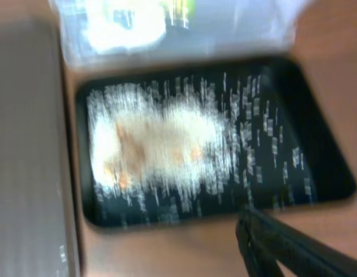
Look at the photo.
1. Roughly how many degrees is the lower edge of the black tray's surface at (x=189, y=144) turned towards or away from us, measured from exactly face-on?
19° towards us.
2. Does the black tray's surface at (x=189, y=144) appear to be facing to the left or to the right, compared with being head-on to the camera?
To the right.
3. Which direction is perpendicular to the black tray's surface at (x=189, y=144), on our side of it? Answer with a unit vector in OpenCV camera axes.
x=0.18, y=-0.34, z=-0.92
